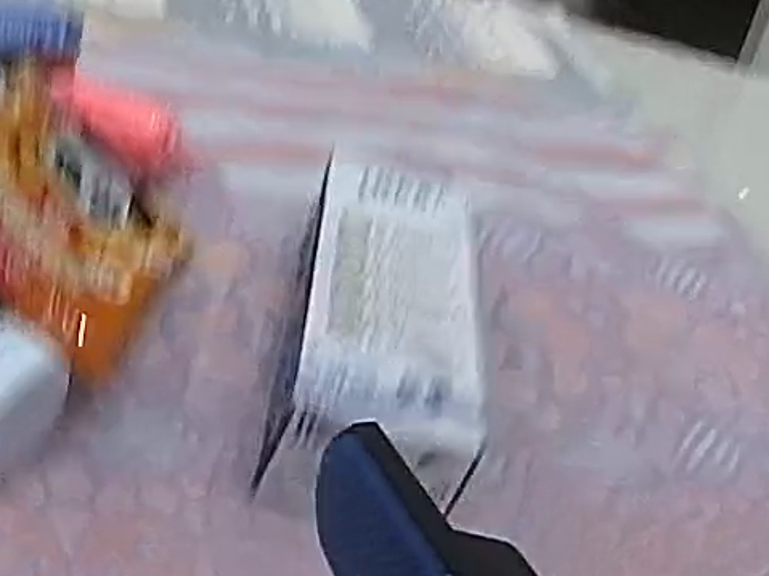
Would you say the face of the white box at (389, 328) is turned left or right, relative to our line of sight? Right
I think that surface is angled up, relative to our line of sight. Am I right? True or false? True
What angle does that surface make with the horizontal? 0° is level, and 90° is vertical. 2°
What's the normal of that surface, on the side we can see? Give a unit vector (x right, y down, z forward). x=0.30, y=-0.80, z=-0.52
